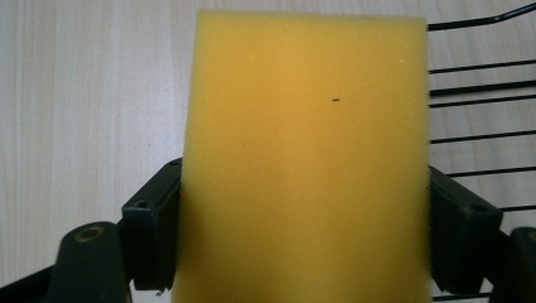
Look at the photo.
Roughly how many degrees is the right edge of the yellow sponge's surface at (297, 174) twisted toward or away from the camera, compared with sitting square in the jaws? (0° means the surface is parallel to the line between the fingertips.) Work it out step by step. Normal (right, down, forward): [0.03, -0.03, -1.00]
Line between the fingertips: [1.00, 0.01, 0.01]
Result: 1° away
